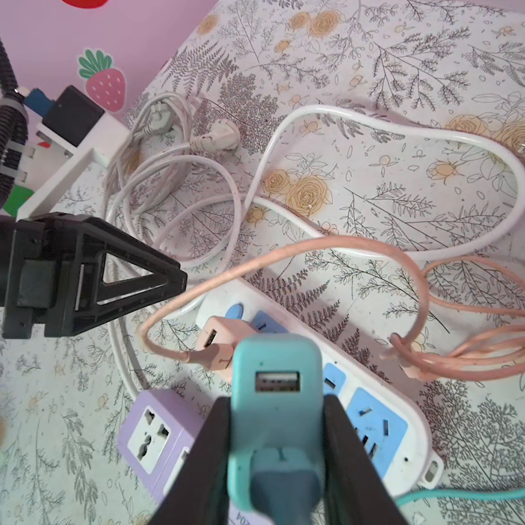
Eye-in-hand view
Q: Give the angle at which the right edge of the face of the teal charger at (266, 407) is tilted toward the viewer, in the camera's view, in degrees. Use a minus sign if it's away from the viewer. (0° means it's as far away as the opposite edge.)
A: 2
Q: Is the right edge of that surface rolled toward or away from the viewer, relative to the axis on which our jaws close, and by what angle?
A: toward the viewer by 1 degree
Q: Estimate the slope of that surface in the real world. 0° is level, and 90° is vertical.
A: 26 degrees
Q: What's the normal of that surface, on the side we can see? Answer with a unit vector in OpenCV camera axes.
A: (-0.06, -0.17, -0.98)
